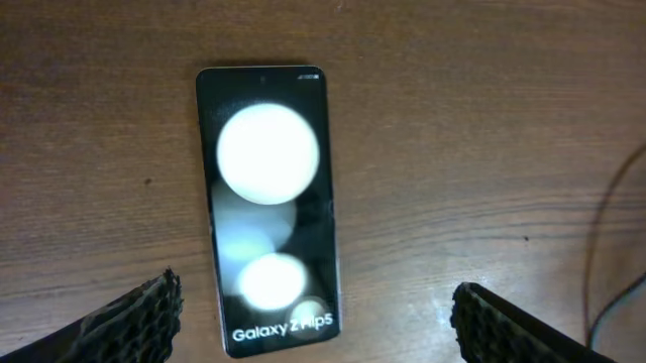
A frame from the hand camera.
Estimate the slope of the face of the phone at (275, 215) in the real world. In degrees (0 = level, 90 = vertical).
1 degree
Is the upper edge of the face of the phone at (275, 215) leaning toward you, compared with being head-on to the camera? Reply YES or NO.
YES
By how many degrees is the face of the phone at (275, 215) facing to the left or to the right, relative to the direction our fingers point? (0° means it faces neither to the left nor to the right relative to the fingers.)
15 degrees right
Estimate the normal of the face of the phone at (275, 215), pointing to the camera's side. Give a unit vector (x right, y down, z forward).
(0.23, 0.10, -0.97)
